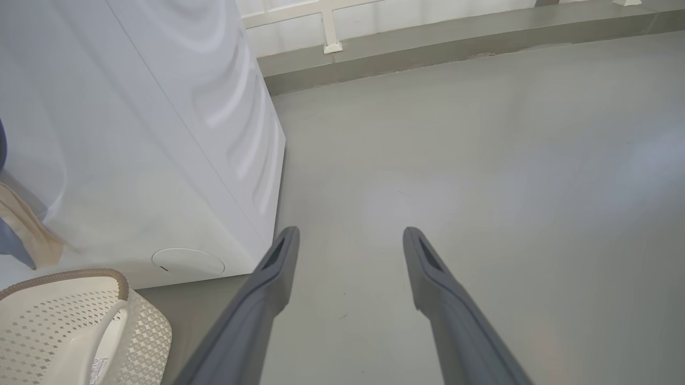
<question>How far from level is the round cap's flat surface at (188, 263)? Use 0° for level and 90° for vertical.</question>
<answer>89 degrees</answer>
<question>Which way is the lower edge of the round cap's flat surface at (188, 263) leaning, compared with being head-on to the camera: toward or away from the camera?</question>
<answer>Away</answer>
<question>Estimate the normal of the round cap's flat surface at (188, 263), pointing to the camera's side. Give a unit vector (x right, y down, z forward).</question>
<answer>x=0.09, y=0.73, z=-0.68</answer>
